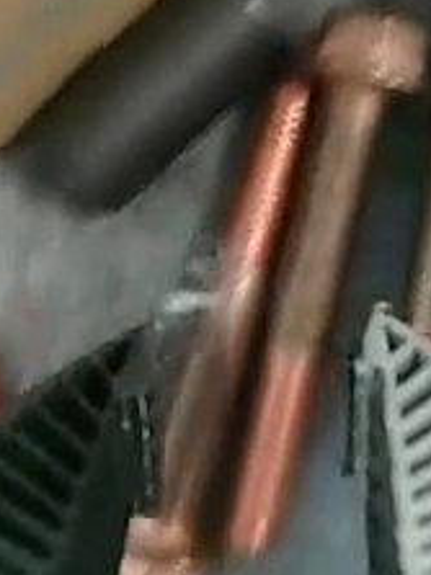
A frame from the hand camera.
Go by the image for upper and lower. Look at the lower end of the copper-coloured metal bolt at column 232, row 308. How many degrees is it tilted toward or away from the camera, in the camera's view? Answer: 0°.
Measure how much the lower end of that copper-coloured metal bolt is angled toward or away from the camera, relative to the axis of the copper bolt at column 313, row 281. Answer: 2° toward.
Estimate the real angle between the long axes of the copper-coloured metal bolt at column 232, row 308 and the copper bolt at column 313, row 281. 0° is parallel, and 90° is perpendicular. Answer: 3°.
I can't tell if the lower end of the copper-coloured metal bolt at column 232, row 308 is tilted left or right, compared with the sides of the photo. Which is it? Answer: Left.
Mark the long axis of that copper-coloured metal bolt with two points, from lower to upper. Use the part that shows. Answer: column 166, row 548 and column 295, row 79
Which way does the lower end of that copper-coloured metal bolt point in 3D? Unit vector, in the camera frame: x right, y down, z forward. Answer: (-0.27, 0.96, -0.01)
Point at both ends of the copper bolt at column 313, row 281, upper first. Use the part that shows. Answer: column 377, row 13 and column 248, row 558
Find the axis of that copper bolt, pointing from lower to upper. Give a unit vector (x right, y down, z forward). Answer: (0.23, -0.97, -0.04)
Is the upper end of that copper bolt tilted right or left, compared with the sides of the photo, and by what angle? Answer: 13° right.
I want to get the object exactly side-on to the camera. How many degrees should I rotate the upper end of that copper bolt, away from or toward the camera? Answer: Turn it 1° away from the camera.
